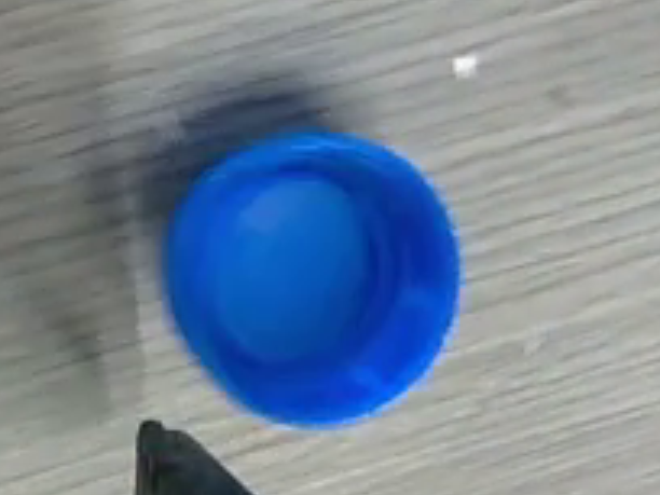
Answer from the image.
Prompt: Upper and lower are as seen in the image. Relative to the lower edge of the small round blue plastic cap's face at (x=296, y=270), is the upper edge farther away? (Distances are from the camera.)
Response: Nope.

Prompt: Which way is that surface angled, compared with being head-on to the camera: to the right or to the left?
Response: To the right.

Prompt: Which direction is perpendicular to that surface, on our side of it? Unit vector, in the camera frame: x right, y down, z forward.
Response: x=0.20, y=0.27, z=-0.94

